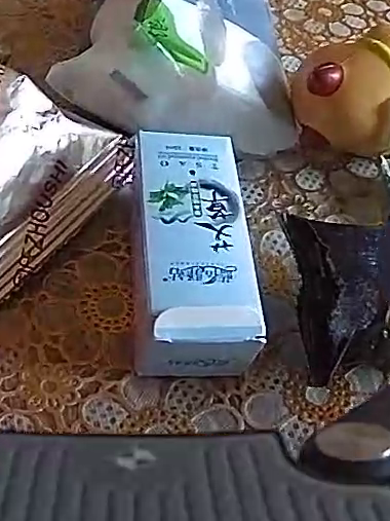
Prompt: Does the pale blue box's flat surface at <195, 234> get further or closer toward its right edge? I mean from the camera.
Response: Further

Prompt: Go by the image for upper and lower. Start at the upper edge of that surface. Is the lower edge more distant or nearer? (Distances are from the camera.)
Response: Nearer

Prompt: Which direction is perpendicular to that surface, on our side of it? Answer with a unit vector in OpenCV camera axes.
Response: x=0.17, y=-0.61, z=-0.77

